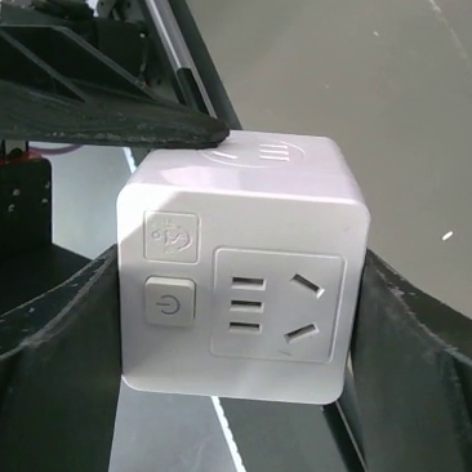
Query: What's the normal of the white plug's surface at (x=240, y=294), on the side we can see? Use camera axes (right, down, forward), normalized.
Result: [-0.07, 0.36, -0.93]
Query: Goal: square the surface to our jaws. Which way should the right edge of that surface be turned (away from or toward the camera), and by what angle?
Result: turn it away from the camera by 3°
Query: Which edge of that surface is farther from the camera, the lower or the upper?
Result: the lower edge
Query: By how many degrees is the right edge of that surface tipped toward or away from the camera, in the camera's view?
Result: toward the camera by 4°
